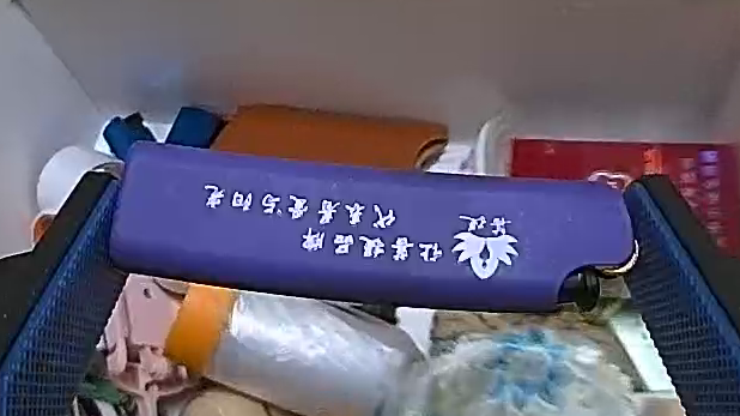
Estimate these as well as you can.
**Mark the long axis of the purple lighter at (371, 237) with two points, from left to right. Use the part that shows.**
(110, 203) and (635, 249)

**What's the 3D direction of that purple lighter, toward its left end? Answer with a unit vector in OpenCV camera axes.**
(-1.00, -0.09, 0.02)

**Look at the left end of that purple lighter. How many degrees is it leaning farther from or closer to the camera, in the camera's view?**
Farther by 1 degree

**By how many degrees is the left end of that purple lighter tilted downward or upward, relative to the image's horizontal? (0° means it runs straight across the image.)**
Up by 5 degrees

